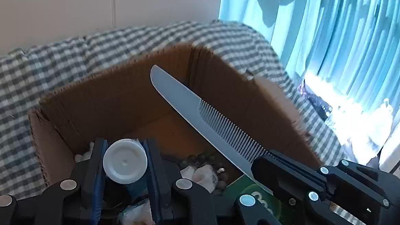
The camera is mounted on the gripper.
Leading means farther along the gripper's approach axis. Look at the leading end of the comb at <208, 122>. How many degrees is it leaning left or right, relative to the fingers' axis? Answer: 30 deg left
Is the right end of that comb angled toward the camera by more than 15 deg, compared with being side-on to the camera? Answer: yes
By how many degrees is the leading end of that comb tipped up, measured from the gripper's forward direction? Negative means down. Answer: 22
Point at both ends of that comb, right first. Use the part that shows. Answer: <264, 176> and <149, 70>
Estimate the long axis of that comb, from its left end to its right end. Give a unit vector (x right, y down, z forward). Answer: x=0.68, y=0.60, z=-0.43
